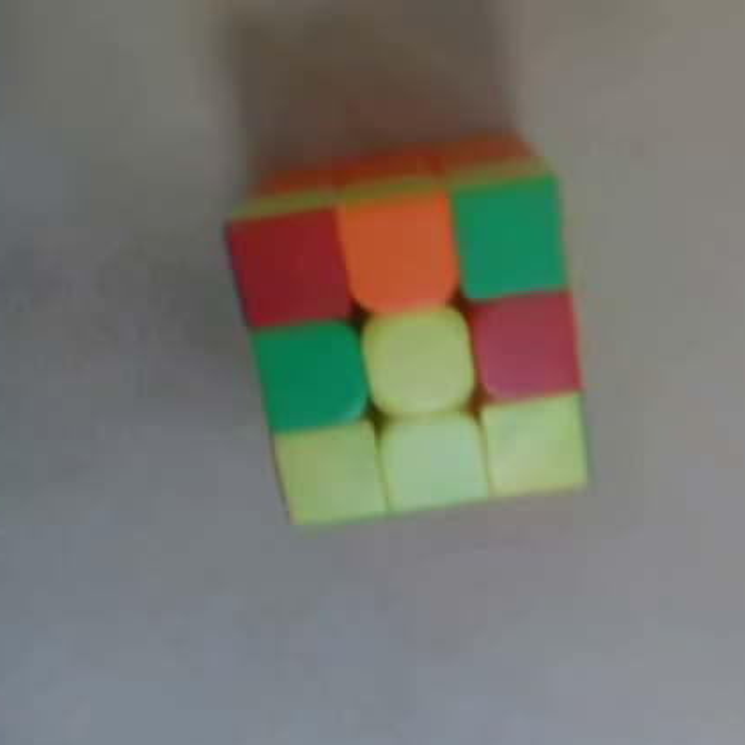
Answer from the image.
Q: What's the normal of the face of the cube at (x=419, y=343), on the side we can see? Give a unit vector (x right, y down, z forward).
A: (0.01, 0.25, -0.97)
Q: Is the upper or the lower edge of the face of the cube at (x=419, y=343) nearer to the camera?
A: upper
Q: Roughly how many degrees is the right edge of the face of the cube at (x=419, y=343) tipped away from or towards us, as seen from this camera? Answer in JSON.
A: {"direction": "away", "degrees": 3}
